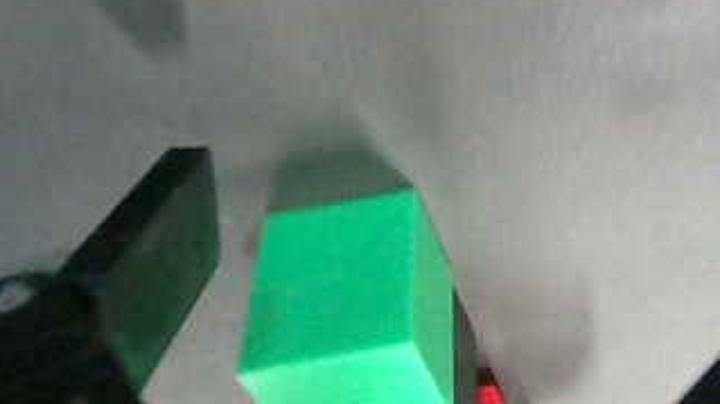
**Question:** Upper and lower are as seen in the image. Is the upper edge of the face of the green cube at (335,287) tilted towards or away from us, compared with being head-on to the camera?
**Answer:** Away from us.

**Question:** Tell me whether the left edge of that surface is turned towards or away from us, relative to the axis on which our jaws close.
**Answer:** Away from us.

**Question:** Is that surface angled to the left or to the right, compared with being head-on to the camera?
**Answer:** To the left.

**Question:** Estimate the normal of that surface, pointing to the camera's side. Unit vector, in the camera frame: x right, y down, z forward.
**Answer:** x=-0.29, y=-0.55, z=-0.78

